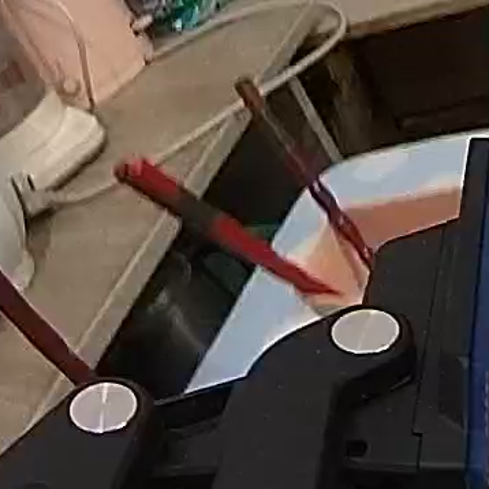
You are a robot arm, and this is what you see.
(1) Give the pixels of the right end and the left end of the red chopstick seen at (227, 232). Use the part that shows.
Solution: (336, 299) and (121, 160)
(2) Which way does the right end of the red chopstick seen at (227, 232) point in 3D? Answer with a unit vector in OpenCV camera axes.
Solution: (0.71, 0.44, 0.56)
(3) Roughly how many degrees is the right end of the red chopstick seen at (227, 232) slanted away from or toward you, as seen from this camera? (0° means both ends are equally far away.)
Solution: away from me by 33°
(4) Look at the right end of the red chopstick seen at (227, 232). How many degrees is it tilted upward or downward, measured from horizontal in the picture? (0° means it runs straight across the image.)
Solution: downward by 33°
